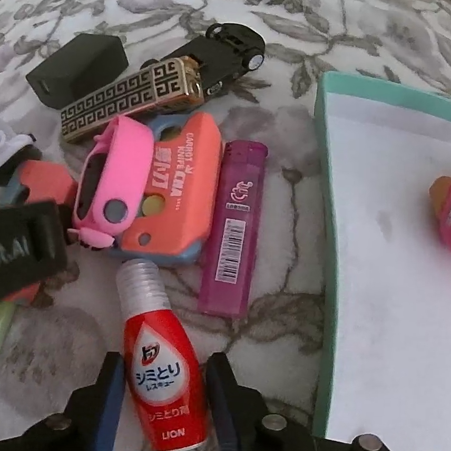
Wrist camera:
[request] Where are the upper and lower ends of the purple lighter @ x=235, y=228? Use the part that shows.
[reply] x=247, y=140 and x=219, y=316
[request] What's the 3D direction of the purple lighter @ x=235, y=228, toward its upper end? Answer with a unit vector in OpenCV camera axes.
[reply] (0.16, -0.92, 0.37)
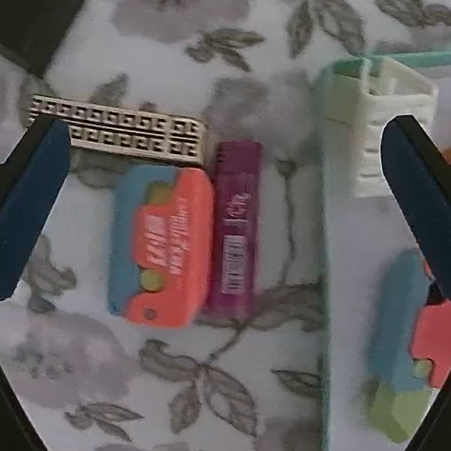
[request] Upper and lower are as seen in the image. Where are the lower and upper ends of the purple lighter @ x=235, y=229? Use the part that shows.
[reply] x=230, y=318 and x=238, y=140
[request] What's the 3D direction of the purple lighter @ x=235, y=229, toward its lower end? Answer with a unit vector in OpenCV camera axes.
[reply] (-0.04, 1.00, 0.05)
